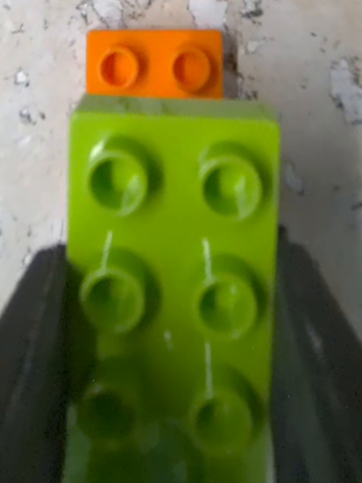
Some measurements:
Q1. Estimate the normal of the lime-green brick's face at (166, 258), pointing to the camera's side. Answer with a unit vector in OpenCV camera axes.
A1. (-0.03, 0.33, -0.94)

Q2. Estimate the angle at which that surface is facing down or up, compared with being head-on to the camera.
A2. down by 21°

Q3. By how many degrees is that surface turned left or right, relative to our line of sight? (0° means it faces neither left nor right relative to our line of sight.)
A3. left by 3°

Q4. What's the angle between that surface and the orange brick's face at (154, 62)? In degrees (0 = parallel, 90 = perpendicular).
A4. 2°

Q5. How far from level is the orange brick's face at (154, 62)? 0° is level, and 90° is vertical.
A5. 3°

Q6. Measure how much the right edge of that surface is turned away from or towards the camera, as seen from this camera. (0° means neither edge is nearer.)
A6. towards by 4°

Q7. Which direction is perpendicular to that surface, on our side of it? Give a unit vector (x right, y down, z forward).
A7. (-0.02, 0.30, -0.95)

